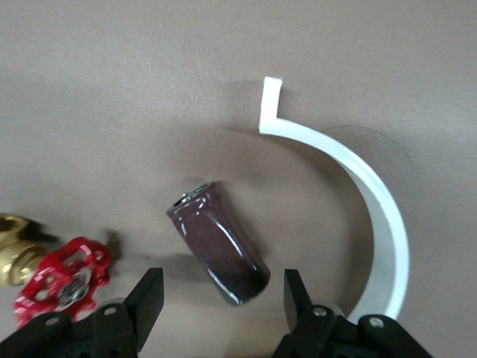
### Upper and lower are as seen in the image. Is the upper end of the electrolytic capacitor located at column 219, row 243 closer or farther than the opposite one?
Closer.

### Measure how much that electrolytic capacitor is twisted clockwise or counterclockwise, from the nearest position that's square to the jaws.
Counterclockwise by 29°.

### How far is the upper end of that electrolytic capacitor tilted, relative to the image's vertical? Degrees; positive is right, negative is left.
-32

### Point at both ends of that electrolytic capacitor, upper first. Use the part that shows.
column 187, row 192 and column 254, row 297

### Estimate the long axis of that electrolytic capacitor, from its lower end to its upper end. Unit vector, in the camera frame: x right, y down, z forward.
[-0.51, -0.85, -0.13]

